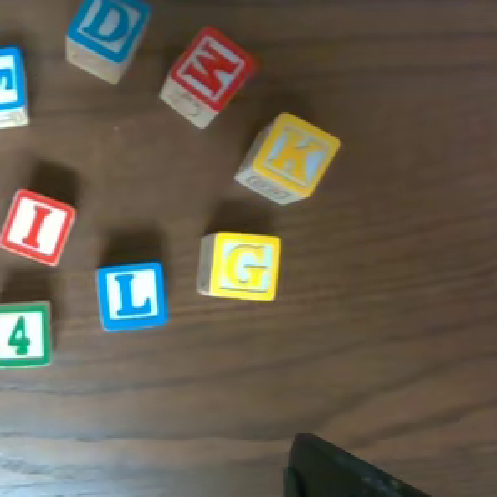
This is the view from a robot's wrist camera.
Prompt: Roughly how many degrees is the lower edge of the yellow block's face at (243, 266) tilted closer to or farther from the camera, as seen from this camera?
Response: 0°

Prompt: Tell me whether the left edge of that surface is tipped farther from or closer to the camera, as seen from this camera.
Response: closer

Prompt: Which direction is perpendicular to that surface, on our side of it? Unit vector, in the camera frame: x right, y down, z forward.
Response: (0.28, -0.04, -0.96)

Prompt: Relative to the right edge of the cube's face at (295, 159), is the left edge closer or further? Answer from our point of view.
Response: closer

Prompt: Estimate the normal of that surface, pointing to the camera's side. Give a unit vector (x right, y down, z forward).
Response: (0.28, -0.04, -0.96)

